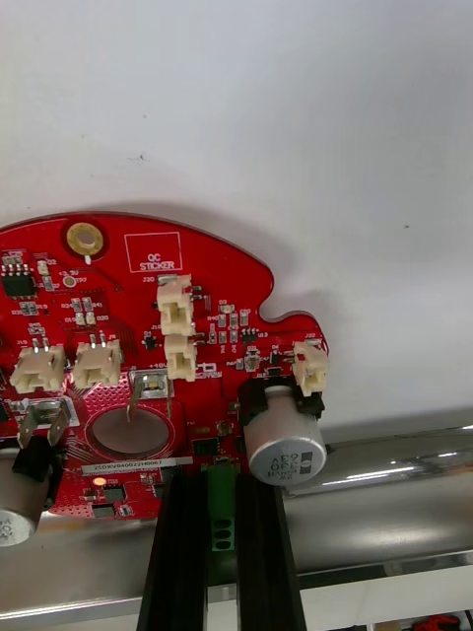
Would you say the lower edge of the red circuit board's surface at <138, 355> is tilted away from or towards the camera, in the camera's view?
away from the camera
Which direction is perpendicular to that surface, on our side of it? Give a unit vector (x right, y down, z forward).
x=0.10, y=0.51, z=-0.85
